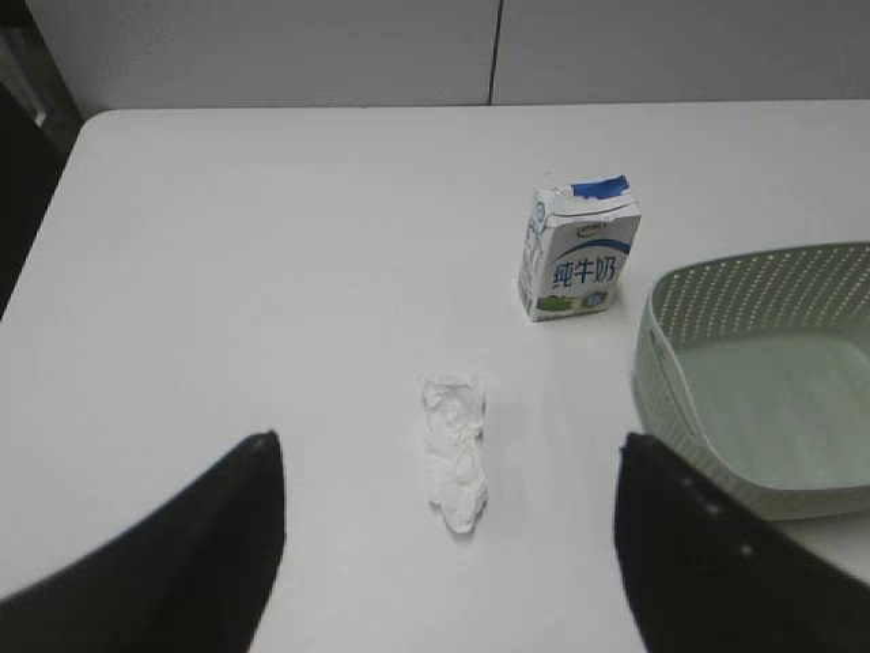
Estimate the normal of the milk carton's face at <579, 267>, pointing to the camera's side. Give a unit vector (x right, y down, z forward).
x=0.22, y=0.70, z=-0.68
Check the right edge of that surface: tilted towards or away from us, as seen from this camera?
away
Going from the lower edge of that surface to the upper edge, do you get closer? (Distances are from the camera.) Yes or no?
yes
